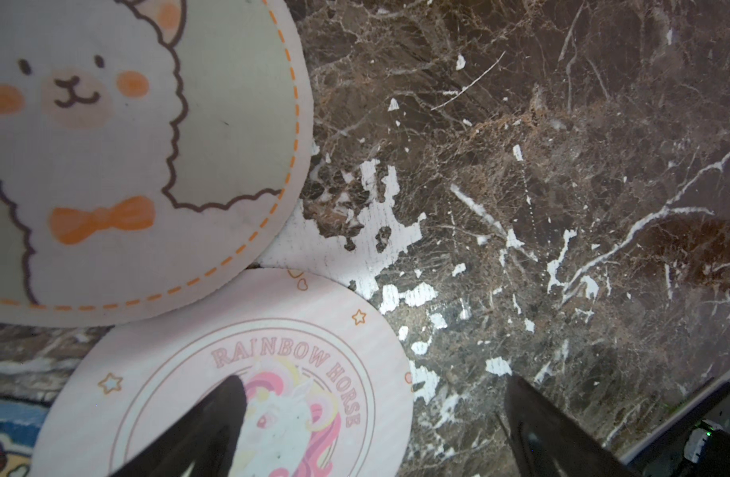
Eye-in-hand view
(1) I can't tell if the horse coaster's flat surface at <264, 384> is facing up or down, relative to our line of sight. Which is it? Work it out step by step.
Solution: Normal (right, down, forward): [0.30, 0.11, -0.95]
Result: Down
